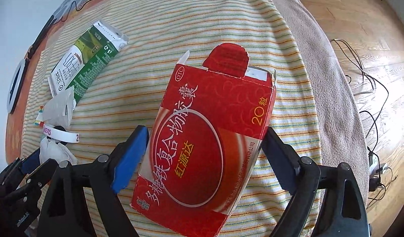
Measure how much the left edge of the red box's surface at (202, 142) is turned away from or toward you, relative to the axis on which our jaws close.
13° away
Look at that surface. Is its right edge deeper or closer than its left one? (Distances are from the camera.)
Closer
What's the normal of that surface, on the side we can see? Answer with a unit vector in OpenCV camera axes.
(-0.24, -0.07, -0.97)
